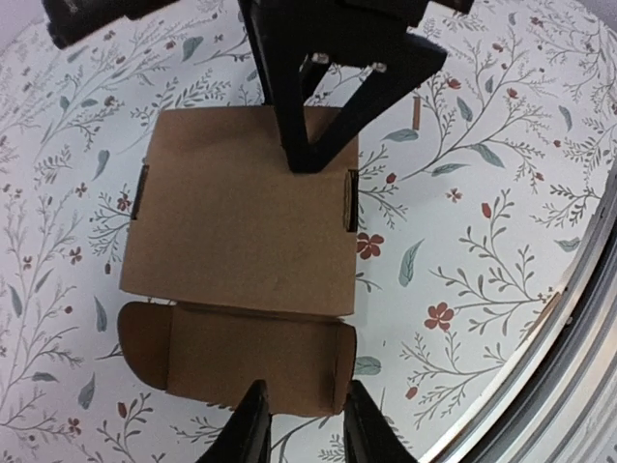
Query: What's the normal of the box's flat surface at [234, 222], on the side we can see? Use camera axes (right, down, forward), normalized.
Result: [-0.07, -0.30, -0.95]
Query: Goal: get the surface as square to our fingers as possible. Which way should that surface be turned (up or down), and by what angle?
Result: turn it down by 43°
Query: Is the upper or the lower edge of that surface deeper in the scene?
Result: the upper edge
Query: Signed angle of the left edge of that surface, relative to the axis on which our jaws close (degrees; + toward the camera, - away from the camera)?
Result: -4
